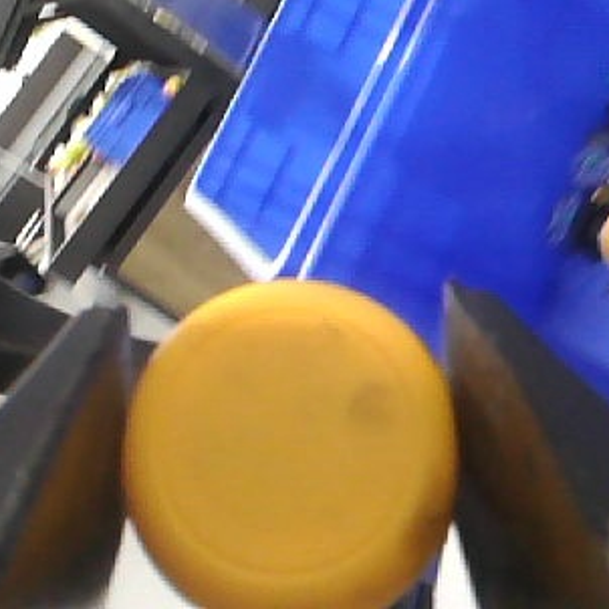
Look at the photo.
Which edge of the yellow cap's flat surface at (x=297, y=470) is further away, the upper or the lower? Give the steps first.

Normal (right, down, forward): (0.05, -0.33, -0.94)
Result: the upper edge

